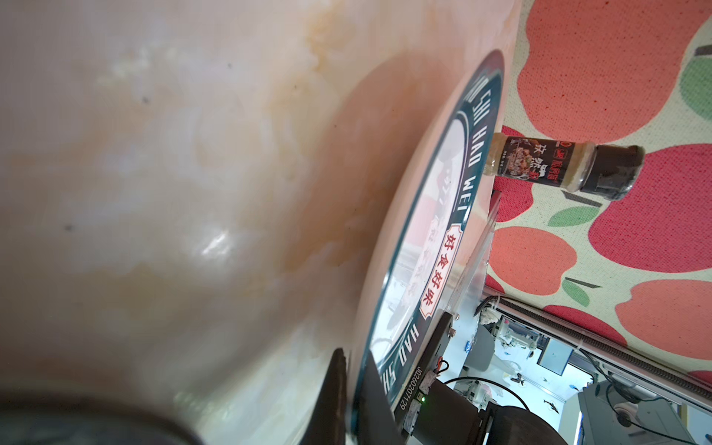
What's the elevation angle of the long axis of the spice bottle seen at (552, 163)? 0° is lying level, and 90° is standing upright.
87 deg.

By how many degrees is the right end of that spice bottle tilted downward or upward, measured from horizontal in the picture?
Down by 9 deg.

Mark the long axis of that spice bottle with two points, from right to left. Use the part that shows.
(637, 176) and (488, 154)

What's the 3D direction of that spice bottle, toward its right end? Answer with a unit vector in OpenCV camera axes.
x=0.79, y=0.30, z=-0.54

